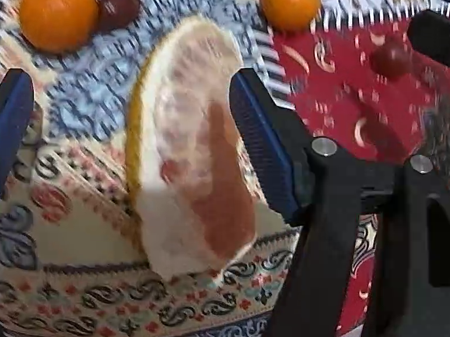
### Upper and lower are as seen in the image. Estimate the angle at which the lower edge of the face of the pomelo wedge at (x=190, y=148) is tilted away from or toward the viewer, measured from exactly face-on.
12 degrees toward

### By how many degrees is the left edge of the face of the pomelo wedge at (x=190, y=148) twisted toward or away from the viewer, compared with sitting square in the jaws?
21 degrees toward

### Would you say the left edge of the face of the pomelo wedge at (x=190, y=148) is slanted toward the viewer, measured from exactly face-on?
Yes

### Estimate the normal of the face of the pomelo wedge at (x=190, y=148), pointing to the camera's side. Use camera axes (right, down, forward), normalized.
(0.57, -0.14, -0.81)

